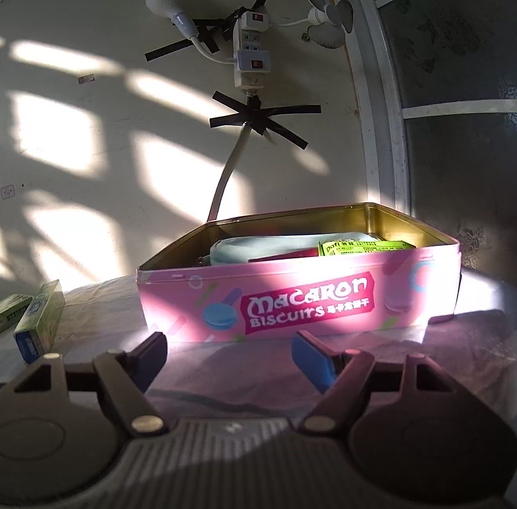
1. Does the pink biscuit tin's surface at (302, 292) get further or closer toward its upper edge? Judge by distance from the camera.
Closer.
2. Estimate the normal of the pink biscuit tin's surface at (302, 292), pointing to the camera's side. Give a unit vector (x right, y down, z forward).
(-0.09, 0.29, -0.95)
